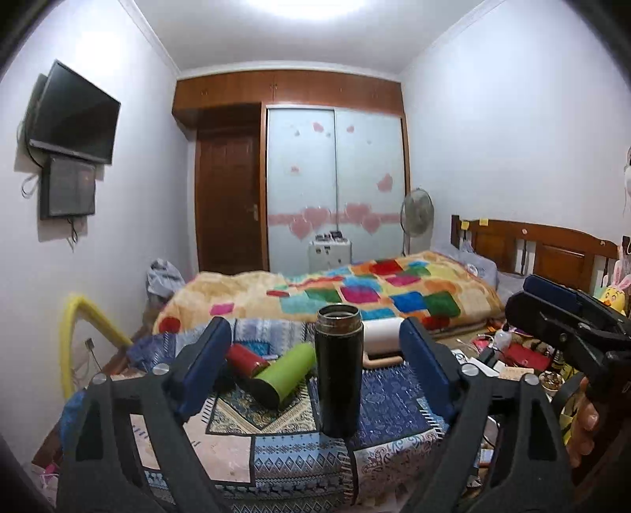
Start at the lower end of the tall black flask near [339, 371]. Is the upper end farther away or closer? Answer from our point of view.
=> Closer.
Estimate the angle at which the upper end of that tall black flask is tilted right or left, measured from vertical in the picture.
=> 0 deg.
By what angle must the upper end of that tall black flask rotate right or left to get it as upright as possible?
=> Turn it 1 deg right.
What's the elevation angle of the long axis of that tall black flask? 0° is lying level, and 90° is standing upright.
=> 86 deg.
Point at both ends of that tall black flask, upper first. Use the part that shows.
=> [338, 304] and [338, 437]
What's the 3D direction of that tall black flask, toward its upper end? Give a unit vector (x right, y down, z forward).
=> (-0.04, -0.99, -0.09)
